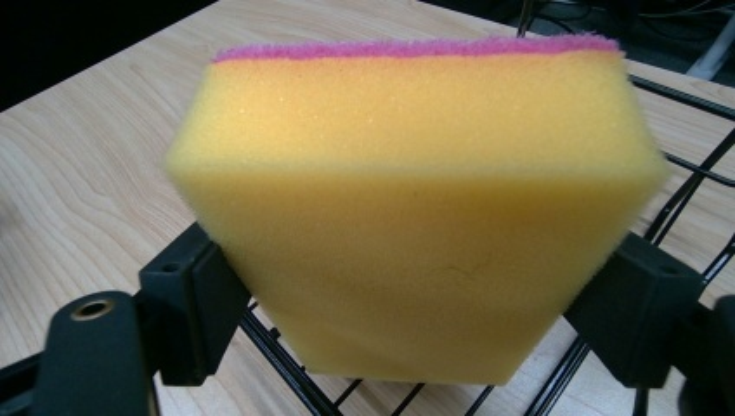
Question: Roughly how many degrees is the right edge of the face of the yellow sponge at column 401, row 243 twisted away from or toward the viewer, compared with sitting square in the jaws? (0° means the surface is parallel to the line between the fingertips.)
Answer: toward the viewer by 6°

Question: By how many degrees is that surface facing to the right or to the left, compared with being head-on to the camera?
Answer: to the left by 5°

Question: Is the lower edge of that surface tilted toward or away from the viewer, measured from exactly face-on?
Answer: away from the viewer

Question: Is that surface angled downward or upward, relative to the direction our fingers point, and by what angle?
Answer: downward by 33°

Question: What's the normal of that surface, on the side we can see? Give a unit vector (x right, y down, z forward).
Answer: [-0.10, 0.77, -0.63]

